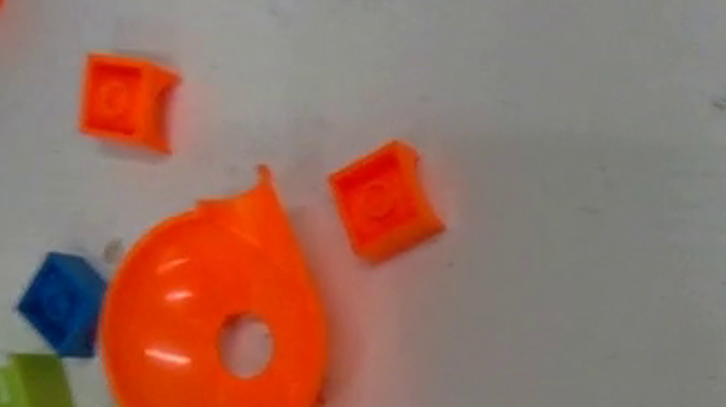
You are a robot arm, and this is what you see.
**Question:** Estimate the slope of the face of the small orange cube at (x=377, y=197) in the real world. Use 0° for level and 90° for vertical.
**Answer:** 2°

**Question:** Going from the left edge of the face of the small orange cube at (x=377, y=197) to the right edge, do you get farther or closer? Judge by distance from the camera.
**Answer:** closer

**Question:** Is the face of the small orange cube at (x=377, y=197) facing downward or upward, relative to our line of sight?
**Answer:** up

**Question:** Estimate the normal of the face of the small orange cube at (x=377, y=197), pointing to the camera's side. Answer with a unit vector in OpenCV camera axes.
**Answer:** x=-0.44, y=-0.16, z=-0.88

